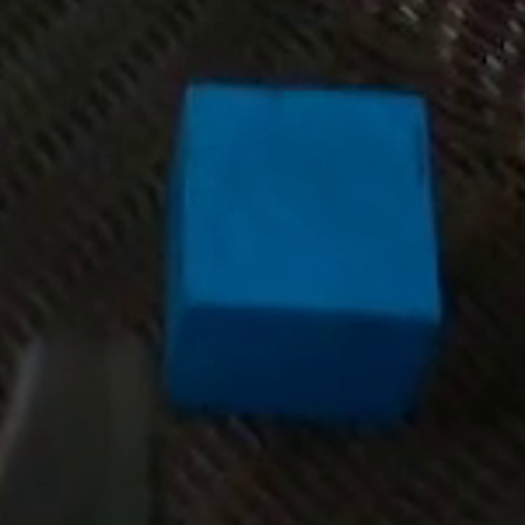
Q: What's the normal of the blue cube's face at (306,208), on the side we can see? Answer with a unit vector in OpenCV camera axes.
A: (0.12, -0.44, -0.89)
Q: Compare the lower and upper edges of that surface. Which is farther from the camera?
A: upper
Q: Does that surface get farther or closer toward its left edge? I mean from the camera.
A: closer
